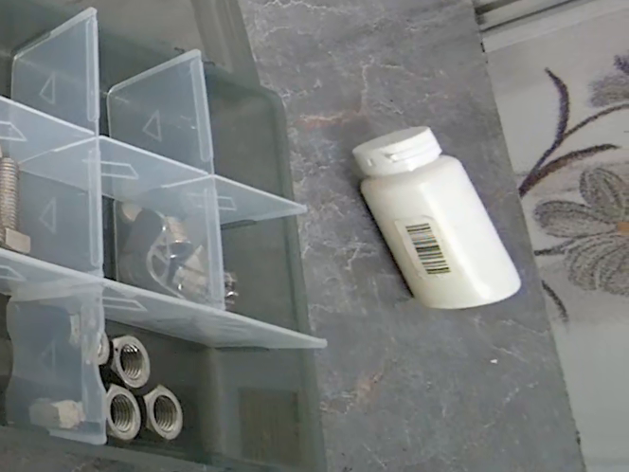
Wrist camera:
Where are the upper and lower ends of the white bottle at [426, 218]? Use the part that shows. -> [387, 133] and [468, 308]
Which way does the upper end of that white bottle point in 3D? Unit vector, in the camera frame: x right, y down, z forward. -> (-0.31, -0.93, -0.19)
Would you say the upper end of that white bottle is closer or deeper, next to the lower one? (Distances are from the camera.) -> Closer
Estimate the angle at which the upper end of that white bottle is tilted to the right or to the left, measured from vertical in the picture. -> Left by 25°
